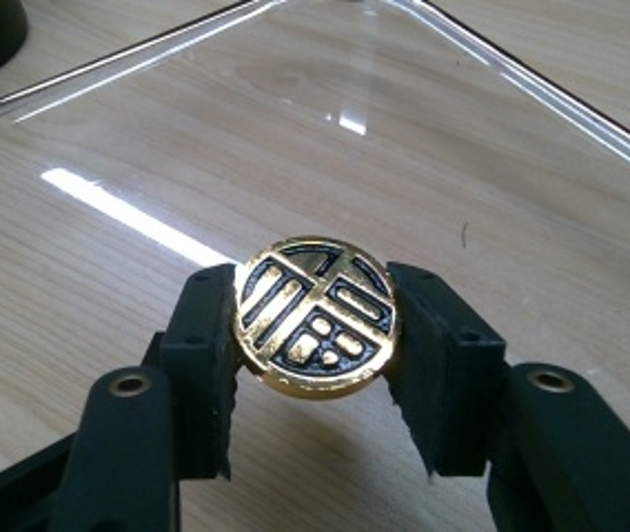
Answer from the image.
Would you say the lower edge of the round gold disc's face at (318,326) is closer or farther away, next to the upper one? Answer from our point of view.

closer

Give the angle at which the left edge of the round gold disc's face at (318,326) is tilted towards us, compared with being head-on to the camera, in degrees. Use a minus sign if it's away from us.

10

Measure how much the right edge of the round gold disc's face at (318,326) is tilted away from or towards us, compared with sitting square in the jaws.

away from us by 4 degrees

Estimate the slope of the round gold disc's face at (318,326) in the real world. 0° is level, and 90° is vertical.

5 degrees

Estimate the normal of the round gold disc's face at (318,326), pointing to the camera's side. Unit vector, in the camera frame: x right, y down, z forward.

x=0.15, y=-0.60, z=-0.79

